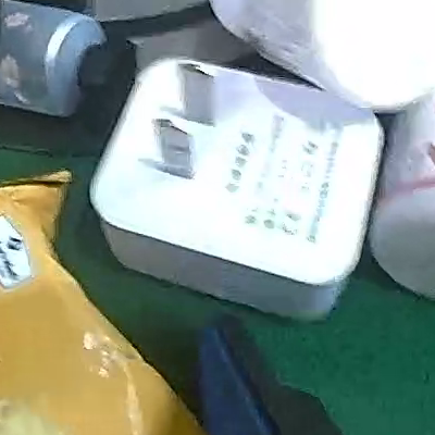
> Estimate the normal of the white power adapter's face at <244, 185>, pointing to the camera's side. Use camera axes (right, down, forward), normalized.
(-0.03, -0.41, -0.91)
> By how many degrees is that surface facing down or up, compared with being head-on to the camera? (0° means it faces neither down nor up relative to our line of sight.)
27 deg up
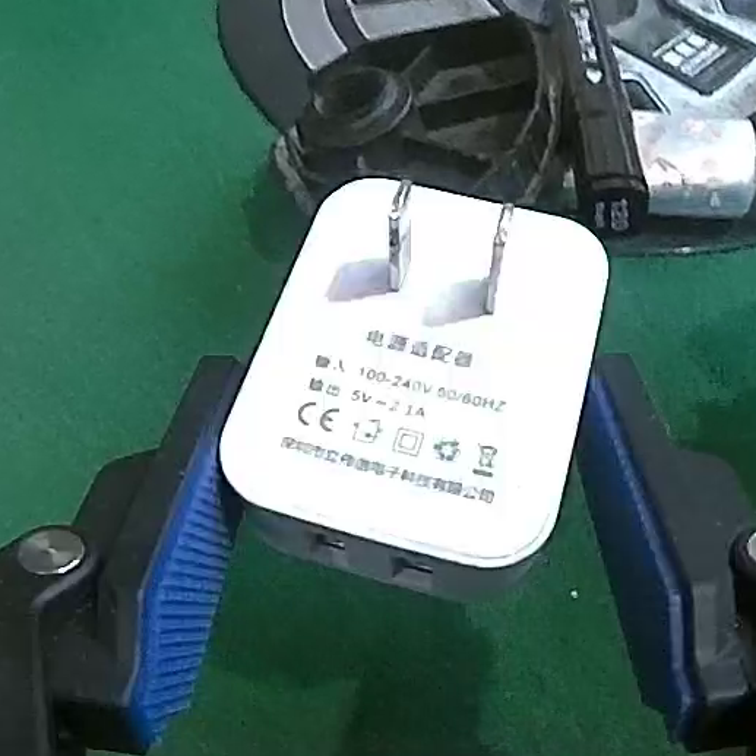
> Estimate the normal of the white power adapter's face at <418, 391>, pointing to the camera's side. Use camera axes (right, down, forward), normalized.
(-0.04, -0.51, -0.86)
